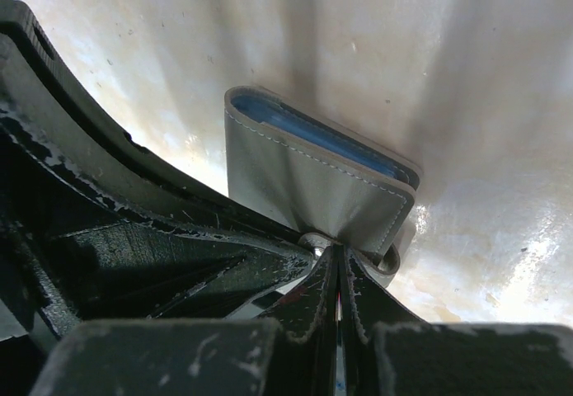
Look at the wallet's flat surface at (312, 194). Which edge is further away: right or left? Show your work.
Normal (right, down, forward): x=-0.47, y=0.64, z=-0.61
Result: Left.

